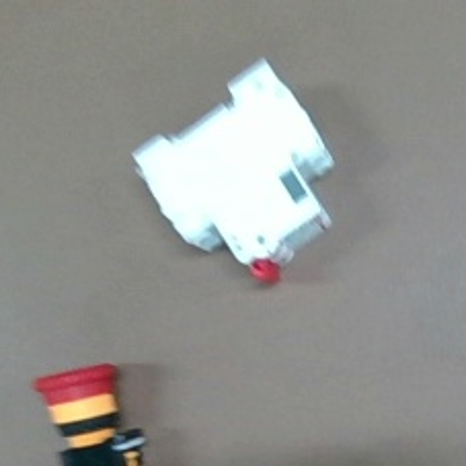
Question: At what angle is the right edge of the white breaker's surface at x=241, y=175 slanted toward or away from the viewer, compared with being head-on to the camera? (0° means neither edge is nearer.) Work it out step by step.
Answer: Normal (right, down, forward): (-0.25, -0.14, -0.96)
Result: 14 degrees toward the viewer.

